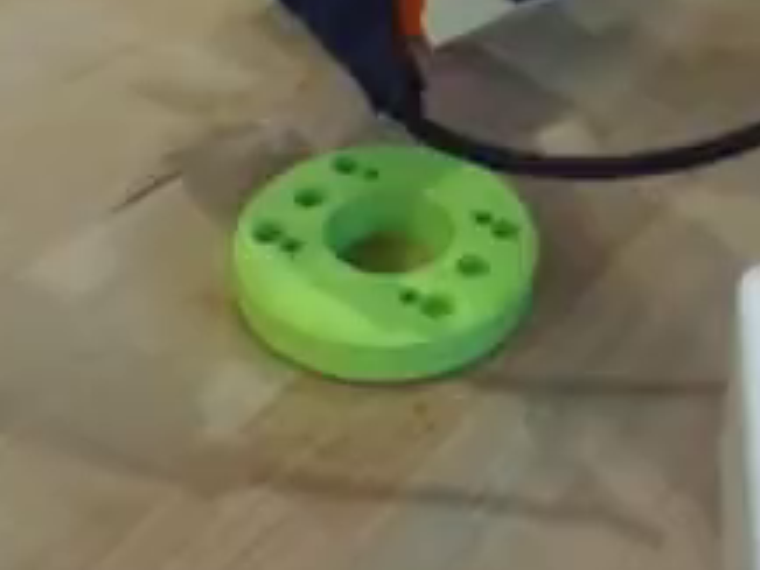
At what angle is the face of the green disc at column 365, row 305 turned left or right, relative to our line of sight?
1° left

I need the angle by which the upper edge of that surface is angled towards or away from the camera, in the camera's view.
44° away

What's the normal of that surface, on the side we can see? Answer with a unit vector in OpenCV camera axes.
[0.00, -0.71, -0.71]

